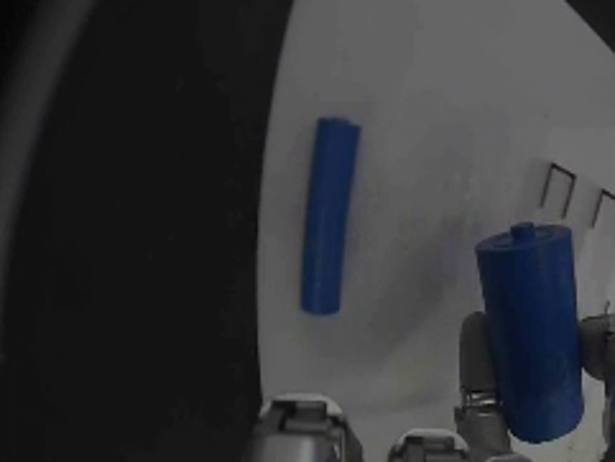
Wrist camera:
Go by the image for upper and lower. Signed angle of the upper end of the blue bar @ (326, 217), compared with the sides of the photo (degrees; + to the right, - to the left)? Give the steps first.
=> Ends: upper (340, 118); lower (320, 315)
Result: 6
